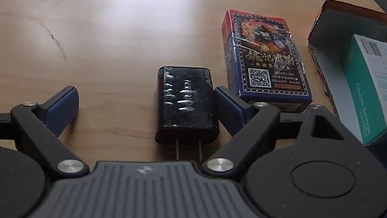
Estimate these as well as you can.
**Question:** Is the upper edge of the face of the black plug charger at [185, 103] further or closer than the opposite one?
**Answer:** Further.

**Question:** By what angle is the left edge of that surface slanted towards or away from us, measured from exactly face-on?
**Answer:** Towards by 6 degrees.

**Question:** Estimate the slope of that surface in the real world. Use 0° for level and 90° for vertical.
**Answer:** 5 degrees.

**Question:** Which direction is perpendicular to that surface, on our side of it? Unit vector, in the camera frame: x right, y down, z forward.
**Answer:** [0.12, -0.50, -0.86]

